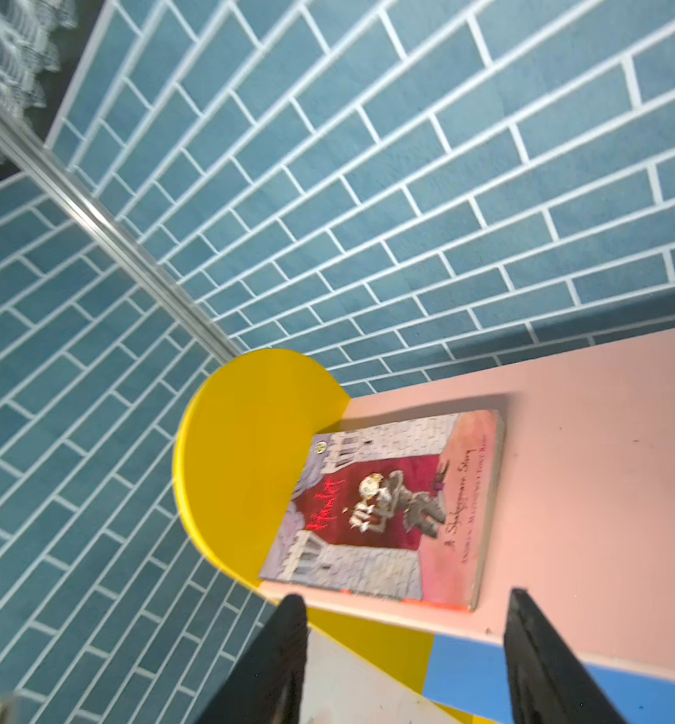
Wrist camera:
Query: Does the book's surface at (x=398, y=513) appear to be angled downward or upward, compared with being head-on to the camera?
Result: Upward
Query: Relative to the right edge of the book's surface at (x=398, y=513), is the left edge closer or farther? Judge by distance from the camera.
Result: Farther
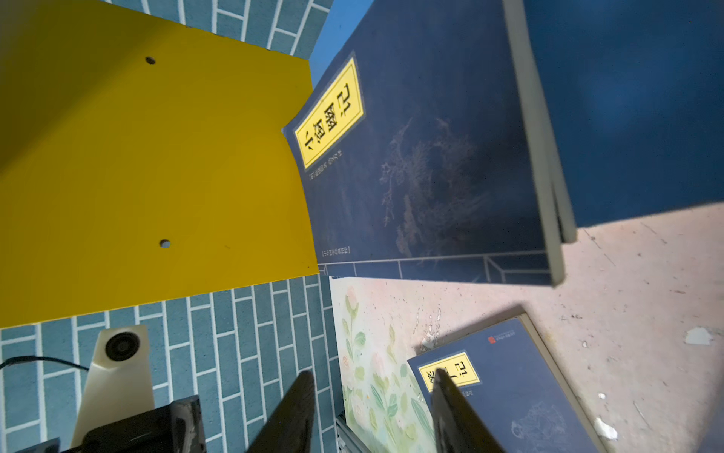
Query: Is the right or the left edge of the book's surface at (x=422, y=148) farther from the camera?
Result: The left edge
